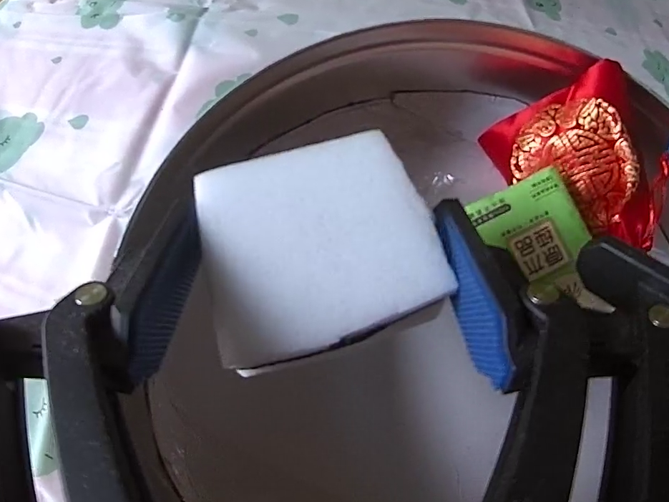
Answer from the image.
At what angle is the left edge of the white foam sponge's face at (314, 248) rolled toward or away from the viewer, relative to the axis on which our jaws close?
Away by 2 degrees.
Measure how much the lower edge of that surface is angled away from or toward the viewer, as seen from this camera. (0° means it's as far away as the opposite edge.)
Toward by 22 degrees.
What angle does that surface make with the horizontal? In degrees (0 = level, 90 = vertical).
3 degrees.
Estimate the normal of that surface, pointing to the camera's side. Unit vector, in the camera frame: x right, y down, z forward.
x=0.02, y=-0.36, z=-0.93
